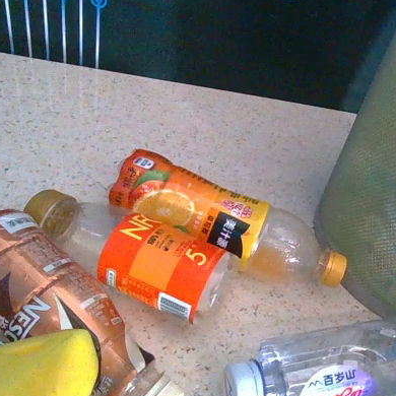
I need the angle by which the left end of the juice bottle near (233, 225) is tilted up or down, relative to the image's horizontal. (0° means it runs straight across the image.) Up by 27°
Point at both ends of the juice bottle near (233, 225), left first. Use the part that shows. (119, 168) and (341, 279)
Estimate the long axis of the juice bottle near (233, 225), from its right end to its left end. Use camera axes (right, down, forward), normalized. x=-0.89, y=-0.46, z=0.08
